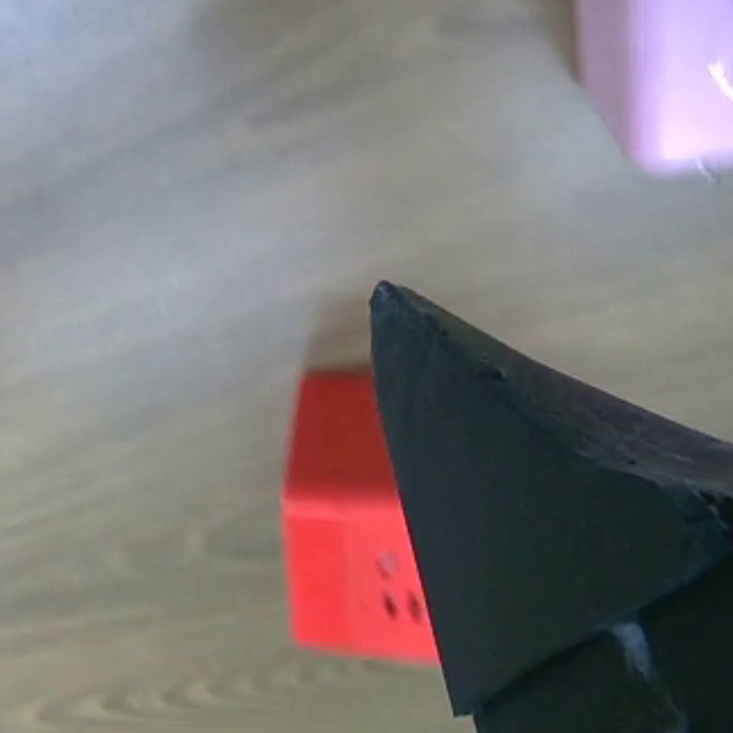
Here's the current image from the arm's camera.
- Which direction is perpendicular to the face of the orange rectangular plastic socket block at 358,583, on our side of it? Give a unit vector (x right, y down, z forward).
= x=-0.03, y=0.54, z=-0.84
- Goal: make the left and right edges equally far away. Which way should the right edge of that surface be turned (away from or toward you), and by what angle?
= Turn it away from me by 4 degrees
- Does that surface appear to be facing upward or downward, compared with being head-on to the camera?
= Down
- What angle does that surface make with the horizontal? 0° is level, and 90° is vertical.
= 1 degree
